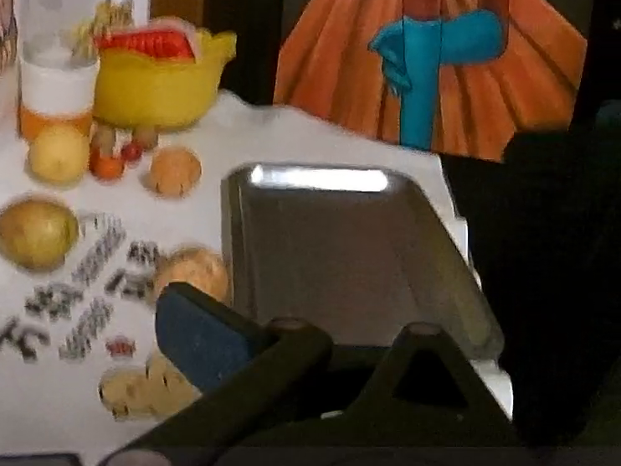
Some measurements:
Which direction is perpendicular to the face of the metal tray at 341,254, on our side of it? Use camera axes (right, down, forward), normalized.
x=0.16, y=-0.86, z=-0.48
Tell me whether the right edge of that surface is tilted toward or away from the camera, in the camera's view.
Away
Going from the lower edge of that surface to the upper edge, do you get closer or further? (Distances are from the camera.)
Further
